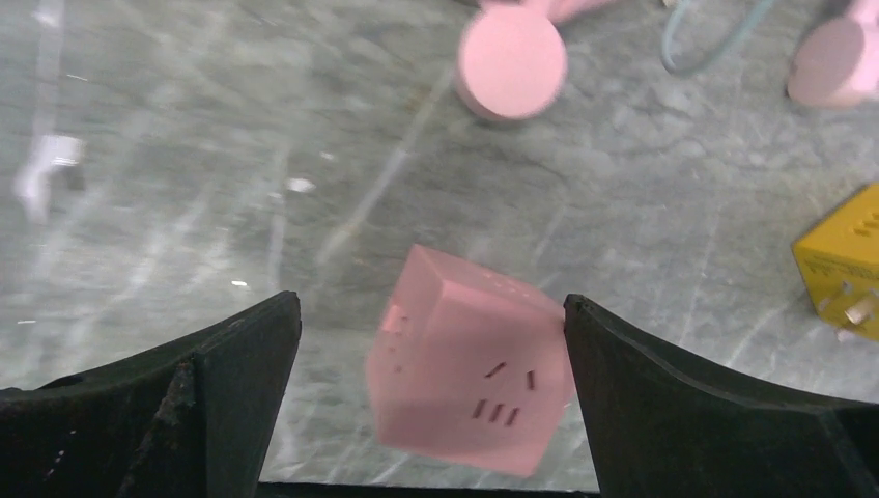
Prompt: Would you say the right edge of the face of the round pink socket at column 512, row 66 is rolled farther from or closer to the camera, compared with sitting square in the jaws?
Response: farther from the camera

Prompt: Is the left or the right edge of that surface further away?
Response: the right edge

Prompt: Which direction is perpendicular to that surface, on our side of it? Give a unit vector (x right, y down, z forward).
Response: (0.17, 0.24, -0.96)

